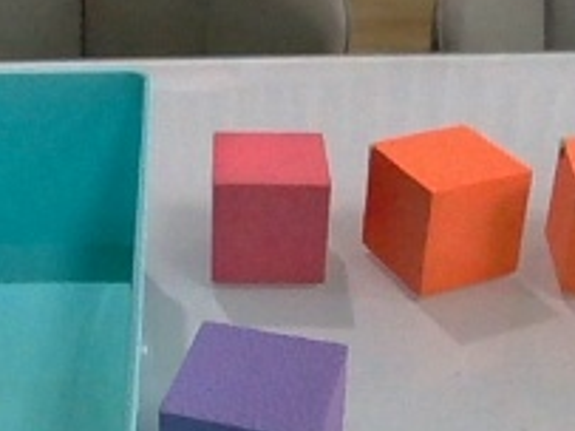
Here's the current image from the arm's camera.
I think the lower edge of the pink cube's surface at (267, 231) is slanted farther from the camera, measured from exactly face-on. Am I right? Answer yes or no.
yes
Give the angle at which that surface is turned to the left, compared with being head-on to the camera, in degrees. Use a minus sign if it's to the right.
-4
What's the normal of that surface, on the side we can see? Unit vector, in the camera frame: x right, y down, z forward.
[0.08, 0.53, -0.84]
